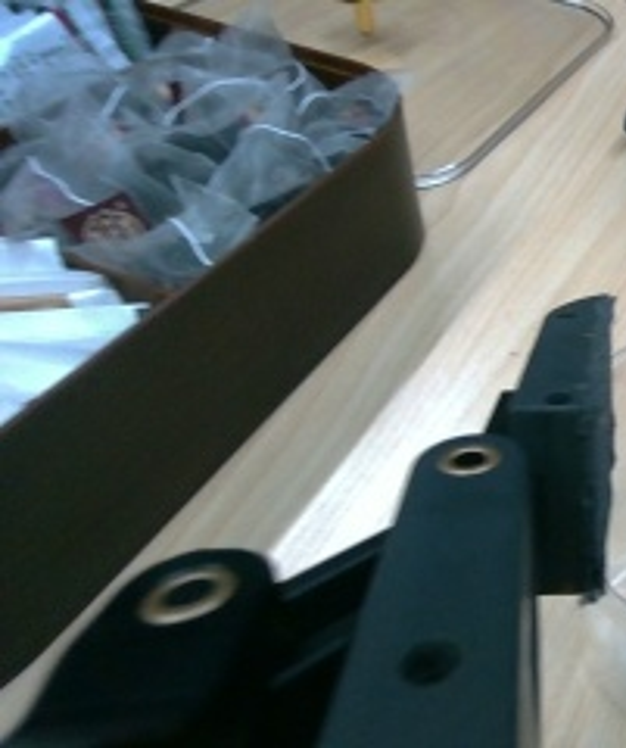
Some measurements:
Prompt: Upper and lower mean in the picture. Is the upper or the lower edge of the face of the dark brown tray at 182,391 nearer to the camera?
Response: the upper edge

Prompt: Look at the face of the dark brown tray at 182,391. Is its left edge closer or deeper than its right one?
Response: closer

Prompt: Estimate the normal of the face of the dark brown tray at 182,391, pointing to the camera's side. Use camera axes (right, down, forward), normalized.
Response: (0.75, 0.33, -0.57)

